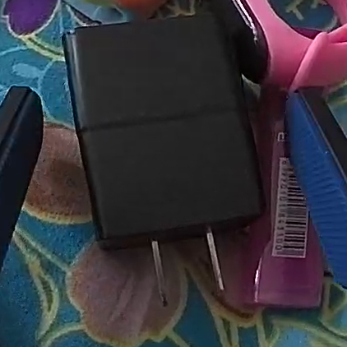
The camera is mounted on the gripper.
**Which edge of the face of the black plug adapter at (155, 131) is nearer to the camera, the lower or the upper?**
Lower.

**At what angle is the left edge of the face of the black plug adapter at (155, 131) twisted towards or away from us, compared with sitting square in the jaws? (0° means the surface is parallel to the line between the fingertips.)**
1° away.

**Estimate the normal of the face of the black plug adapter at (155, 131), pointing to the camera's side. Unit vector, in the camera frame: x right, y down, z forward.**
x=0.02, y=-0.17, z=-0.99

